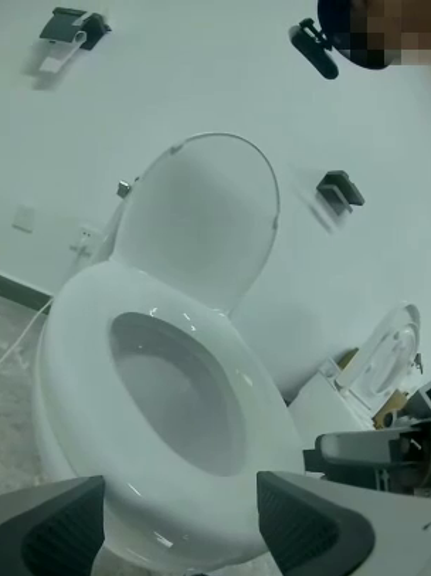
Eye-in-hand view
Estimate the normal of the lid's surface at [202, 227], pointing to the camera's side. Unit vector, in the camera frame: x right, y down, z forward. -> [0.39, 0.10, -0.92]
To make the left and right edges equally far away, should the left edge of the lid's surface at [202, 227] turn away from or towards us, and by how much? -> Turn it 19° away from us
